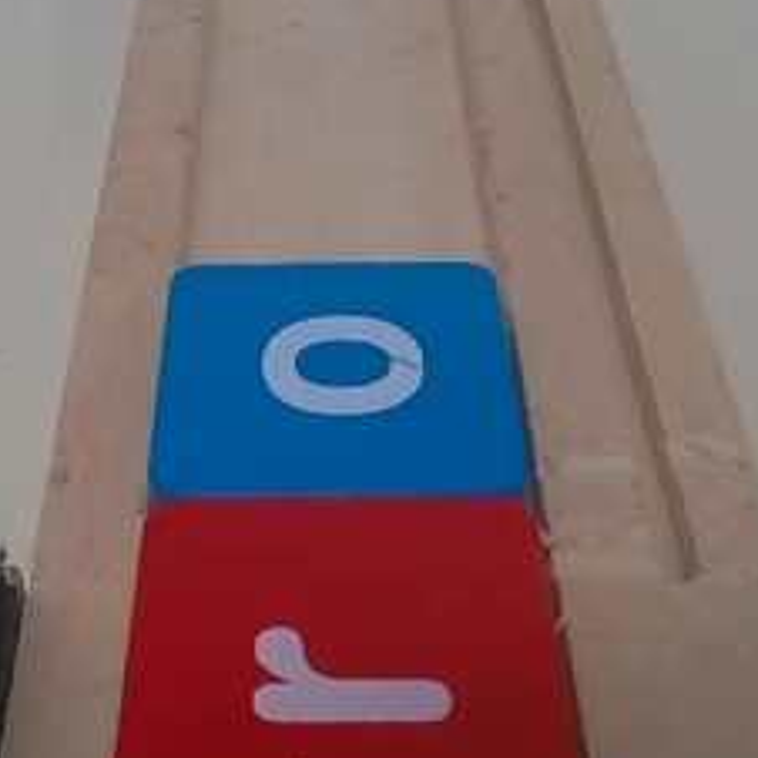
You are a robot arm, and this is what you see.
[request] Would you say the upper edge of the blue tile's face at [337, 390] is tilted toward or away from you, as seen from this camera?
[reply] Away from me.
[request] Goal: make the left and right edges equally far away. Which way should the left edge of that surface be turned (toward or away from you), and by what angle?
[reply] Turn it 2° toward me.
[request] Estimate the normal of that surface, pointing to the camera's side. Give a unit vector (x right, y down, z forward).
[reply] x=0.00, y=-0.74, z=-0.68
